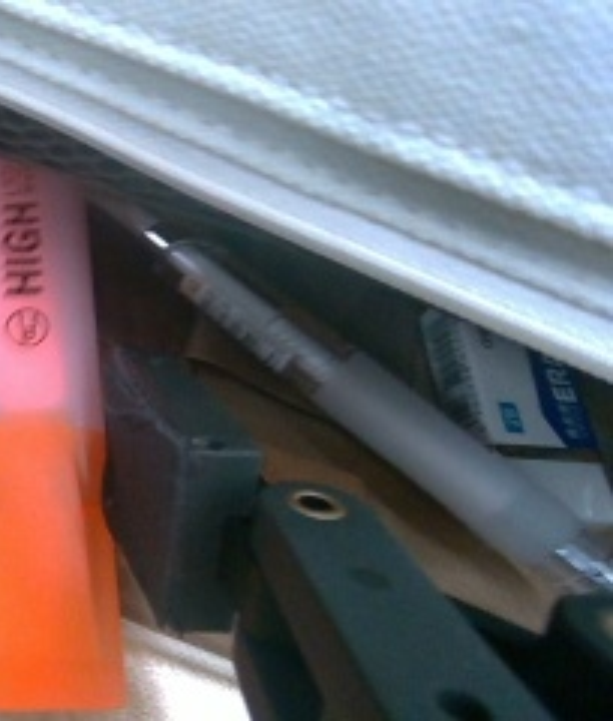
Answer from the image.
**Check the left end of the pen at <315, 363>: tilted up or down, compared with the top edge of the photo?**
up

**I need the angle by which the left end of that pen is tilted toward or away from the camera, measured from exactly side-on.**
away from the camera by 2°

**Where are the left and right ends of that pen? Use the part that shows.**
<101, 201> and <611, 587>

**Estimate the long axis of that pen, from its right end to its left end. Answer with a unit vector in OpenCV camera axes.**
[-0.76, -0.65, 0.03]

